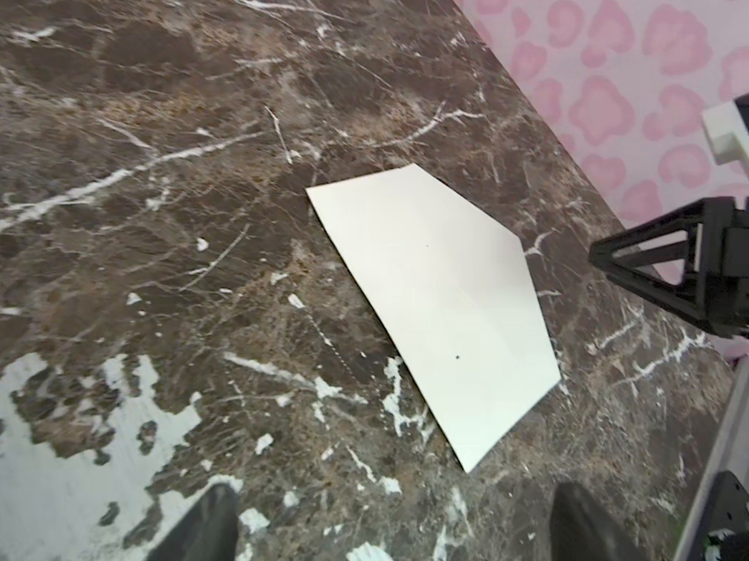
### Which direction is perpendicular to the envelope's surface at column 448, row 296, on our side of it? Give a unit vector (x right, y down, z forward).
(0.47, -0.47, -0.74)

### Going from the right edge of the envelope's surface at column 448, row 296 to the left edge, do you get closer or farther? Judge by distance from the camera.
Closer

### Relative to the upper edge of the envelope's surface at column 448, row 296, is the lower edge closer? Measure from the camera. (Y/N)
Y

